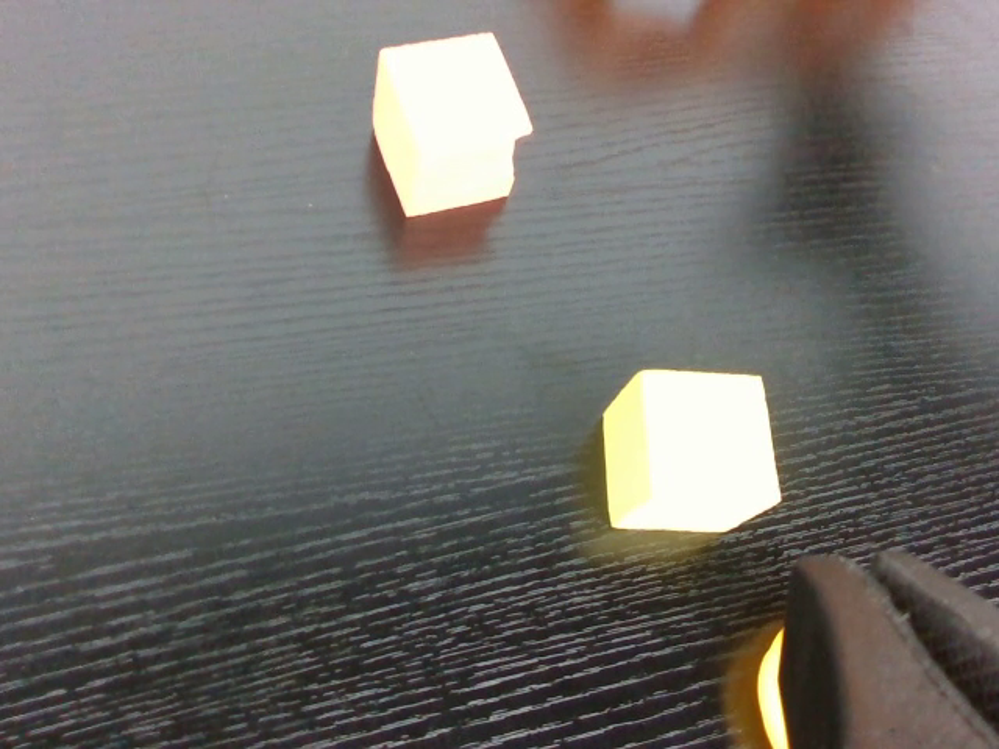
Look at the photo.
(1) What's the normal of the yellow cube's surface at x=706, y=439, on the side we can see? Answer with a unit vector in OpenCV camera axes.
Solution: [0.17, -0.37, -0.91]
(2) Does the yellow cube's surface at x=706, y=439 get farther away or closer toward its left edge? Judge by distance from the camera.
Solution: Closer
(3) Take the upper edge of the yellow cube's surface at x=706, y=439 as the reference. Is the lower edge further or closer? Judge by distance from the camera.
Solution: Closer
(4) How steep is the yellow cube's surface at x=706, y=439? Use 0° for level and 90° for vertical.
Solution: 4°
